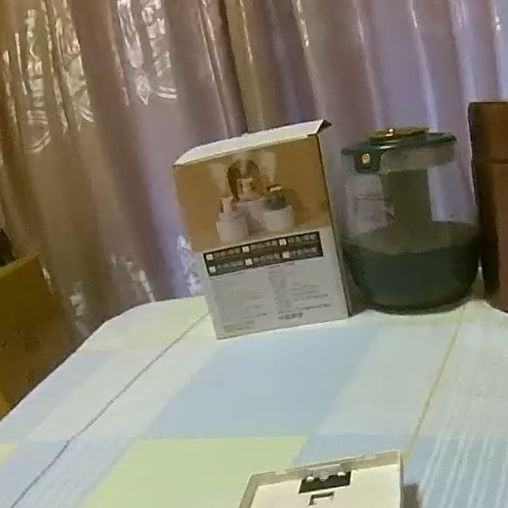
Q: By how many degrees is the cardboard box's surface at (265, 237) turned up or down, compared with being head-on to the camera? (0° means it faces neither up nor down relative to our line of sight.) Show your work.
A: Normal (right, down, forward): x=-0.21, y=0.27, z=-0.94
Result: Down by 14 degrees.
